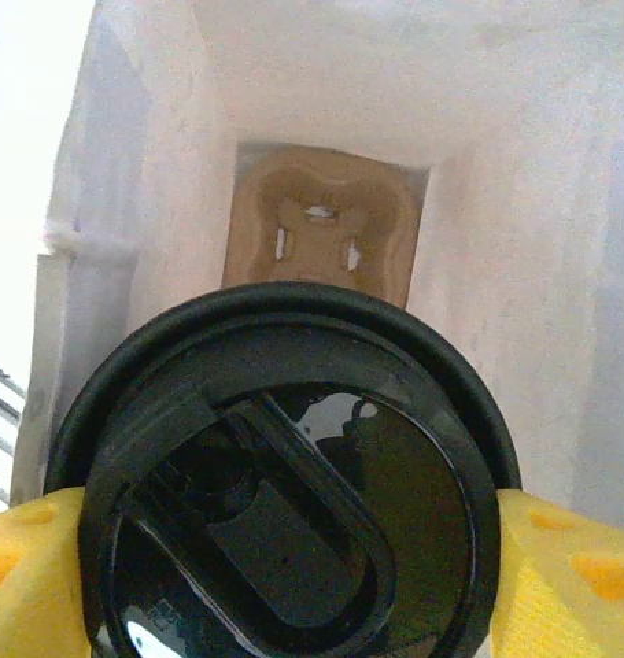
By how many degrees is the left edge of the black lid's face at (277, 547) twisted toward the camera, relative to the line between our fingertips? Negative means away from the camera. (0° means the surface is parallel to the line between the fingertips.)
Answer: 5
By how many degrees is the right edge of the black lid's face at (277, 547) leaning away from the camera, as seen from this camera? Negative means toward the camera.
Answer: 4
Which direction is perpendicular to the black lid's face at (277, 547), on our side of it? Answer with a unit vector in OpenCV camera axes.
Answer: (0.13, 0.00, -0.99)
